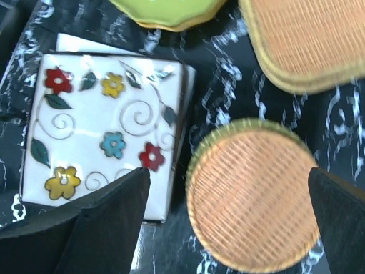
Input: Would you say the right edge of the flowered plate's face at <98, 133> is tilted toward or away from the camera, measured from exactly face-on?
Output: Toward.
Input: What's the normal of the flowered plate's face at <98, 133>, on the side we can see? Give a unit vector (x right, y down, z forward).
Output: [-0.29, -0.08, -0.95]
